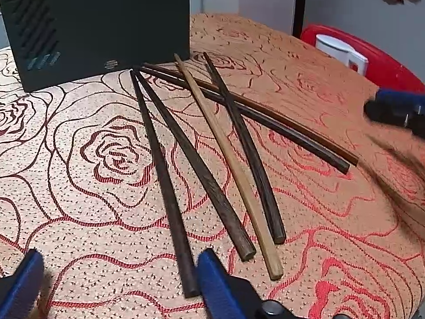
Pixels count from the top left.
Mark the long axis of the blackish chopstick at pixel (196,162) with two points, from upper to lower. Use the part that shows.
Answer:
(135,71) and (250,258)
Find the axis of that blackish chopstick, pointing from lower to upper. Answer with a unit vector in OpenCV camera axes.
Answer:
(-0.43, -0.62, 0.66)
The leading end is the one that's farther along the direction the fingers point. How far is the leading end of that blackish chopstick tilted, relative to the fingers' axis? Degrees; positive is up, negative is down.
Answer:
29
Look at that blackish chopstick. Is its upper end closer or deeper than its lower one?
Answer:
deeper
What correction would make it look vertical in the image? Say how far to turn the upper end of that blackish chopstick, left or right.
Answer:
turn it 32° right
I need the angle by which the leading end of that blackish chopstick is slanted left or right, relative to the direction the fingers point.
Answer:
12° left
